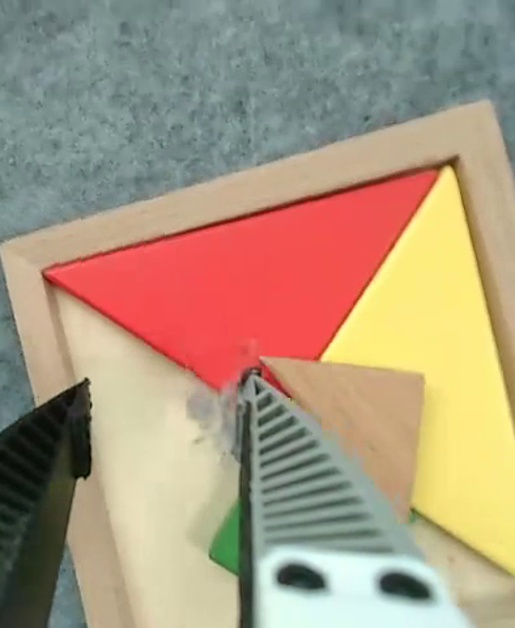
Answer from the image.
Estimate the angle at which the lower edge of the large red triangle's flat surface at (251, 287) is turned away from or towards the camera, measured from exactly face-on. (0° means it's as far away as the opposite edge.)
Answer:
3° towards
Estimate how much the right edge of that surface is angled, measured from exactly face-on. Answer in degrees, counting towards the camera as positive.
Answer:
-1
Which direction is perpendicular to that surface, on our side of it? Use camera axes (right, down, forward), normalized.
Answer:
[0.03, -0.01, -1.00]
